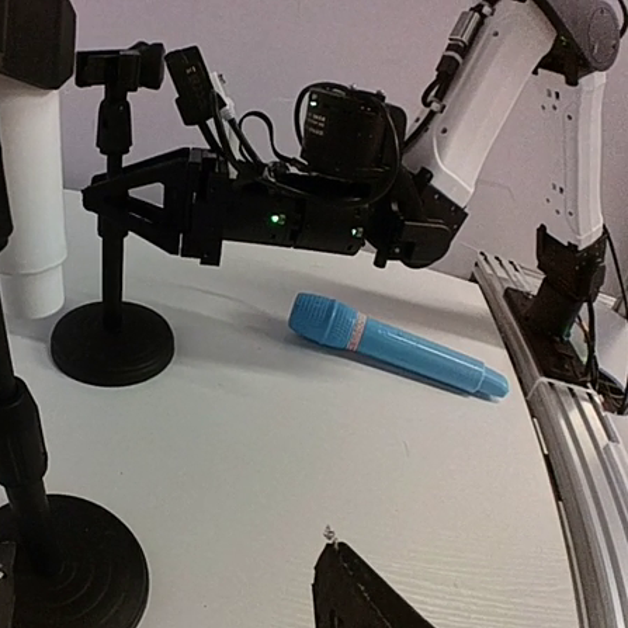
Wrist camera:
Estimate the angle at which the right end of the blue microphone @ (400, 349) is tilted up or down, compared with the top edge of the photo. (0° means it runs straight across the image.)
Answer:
21° down.
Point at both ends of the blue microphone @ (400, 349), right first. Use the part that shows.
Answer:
(508, 392) and (292, 309)
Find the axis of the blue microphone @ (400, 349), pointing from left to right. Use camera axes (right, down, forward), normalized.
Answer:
(0.94, 0.33, 0.03)
